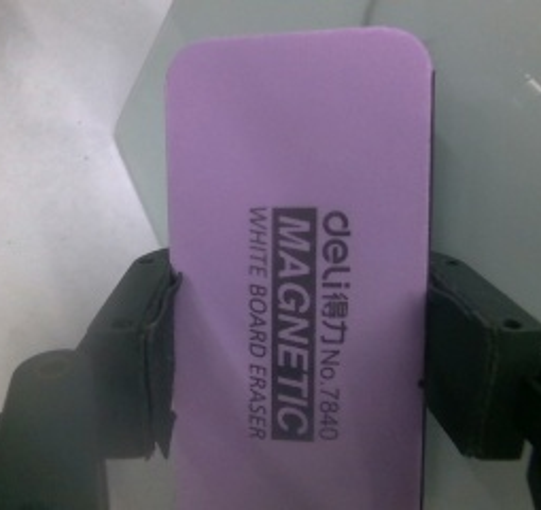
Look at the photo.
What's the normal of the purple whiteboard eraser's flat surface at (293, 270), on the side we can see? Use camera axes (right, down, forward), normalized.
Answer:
x=-0.13, y=0.05, z=-0.99
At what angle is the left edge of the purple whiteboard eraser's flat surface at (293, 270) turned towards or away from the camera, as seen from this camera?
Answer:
Away from the camera by 4 deg
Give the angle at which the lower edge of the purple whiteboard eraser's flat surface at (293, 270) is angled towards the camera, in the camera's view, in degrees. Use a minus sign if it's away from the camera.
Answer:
-5
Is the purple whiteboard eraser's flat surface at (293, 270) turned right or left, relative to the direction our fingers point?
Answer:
Left
